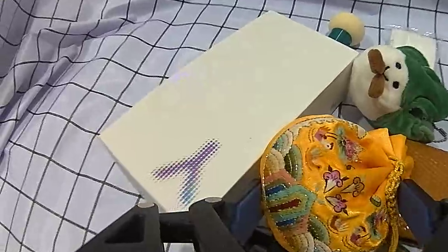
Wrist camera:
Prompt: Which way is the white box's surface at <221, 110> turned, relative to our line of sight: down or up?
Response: Up

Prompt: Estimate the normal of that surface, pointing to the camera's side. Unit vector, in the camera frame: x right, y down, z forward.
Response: [-0.10, -0.60, -0.79]

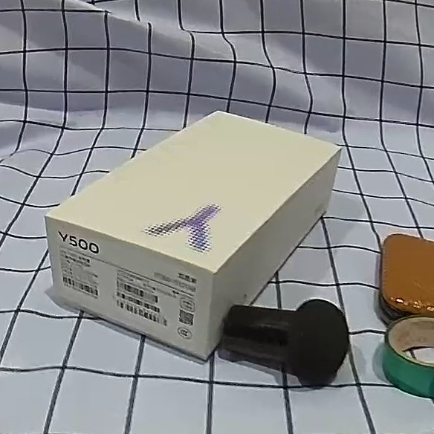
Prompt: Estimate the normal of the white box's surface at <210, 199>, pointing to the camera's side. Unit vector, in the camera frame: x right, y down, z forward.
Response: [0.10, -0.85, -0.51]

